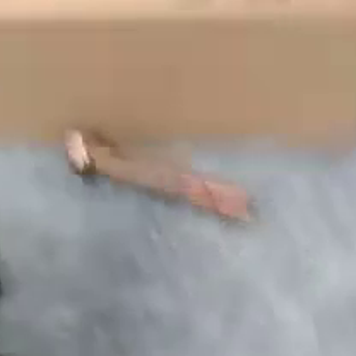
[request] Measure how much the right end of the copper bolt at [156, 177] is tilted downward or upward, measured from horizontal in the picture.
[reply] 17° downward
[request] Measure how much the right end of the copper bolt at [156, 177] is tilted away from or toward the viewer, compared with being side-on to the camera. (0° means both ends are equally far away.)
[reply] 9° toward the viewer
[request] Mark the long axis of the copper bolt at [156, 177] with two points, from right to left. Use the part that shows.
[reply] [254, 208] and [61, 147]
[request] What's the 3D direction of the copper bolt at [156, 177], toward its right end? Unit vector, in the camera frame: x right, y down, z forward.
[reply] (0.94, 0.31, -0.13)
